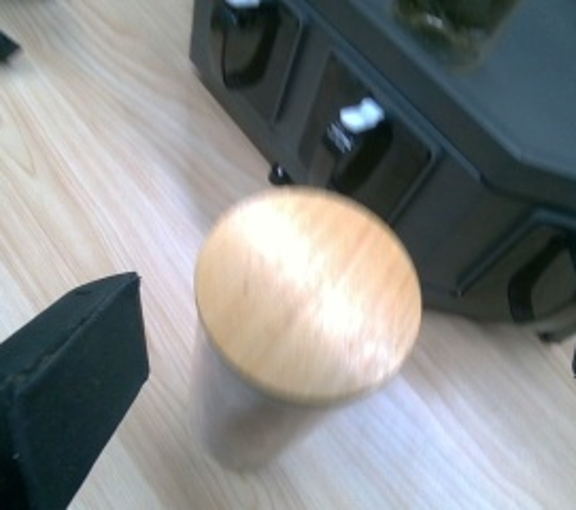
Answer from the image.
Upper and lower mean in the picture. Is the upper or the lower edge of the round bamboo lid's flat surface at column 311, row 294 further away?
The upper edge
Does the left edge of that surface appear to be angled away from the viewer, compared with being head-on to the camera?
No
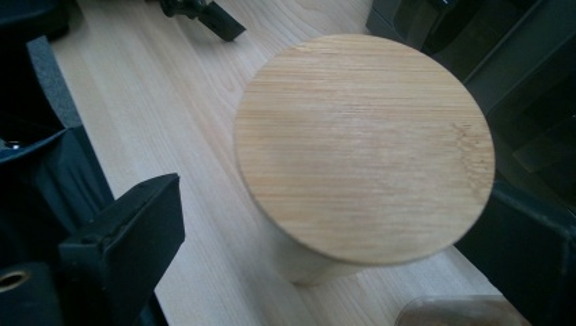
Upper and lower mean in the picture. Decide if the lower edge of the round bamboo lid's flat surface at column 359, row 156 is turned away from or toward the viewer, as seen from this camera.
Toward the viewer
